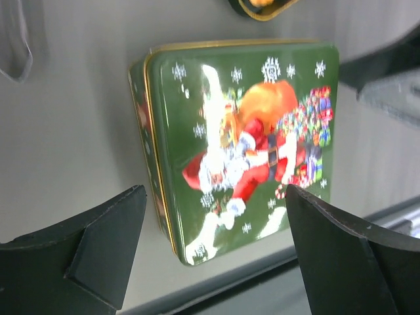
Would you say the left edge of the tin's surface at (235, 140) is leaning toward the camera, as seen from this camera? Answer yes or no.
yes
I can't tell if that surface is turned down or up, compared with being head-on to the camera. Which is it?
down
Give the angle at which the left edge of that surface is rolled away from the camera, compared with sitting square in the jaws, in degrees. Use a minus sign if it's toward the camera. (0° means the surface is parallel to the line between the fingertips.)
-27
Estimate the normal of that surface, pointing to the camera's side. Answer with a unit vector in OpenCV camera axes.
x=0.43, y=0.23, z=-0.87
